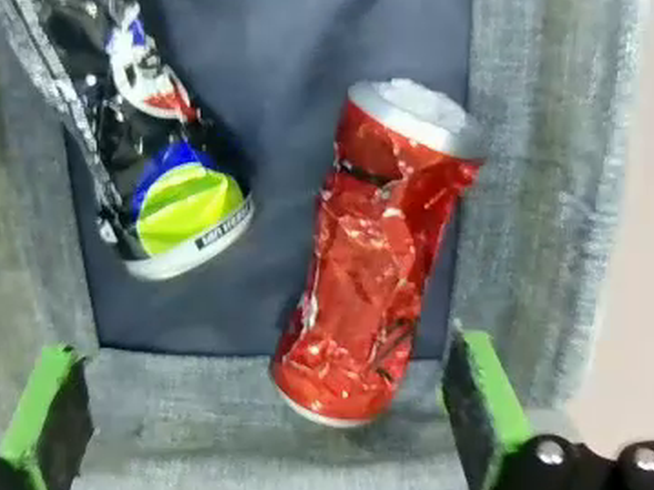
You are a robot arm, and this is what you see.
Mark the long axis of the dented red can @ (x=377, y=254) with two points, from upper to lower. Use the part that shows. (x=421, y=82) and (x=326, y=424)
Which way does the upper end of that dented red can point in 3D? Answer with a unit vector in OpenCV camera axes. (0.19, -0.83, -0.52)
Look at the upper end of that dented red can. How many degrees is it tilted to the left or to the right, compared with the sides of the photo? 16 degrees to the right
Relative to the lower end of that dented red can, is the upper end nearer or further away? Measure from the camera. Nearer
